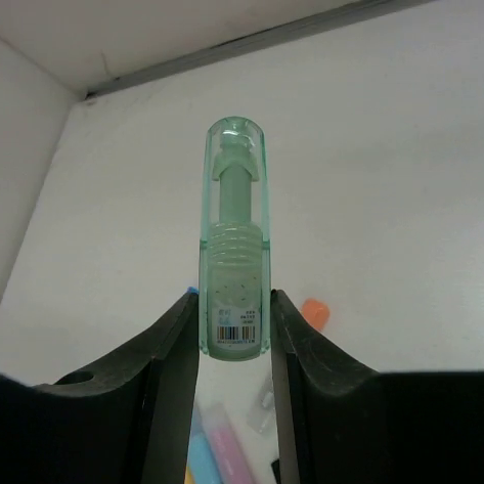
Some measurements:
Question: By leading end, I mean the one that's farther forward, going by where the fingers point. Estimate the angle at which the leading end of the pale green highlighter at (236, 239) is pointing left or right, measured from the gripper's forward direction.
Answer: 0°

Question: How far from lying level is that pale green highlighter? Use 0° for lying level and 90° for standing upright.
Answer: 15°

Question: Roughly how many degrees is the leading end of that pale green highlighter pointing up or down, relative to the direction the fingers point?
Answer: up by 34°

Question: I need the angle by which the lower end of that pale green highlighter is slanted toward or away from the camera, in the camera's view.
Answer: toward the camera by 8°

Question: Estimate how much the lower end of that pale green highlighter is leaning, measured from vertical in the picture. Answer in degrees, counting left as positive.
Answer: -1

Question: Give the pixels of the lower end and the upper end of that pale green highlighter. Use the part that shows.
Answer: (237, 360) and (235, 117)

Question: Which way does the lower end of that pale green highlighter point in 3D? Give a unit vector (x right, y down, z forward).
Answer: x=0.01, y=0.99, z=-0.12

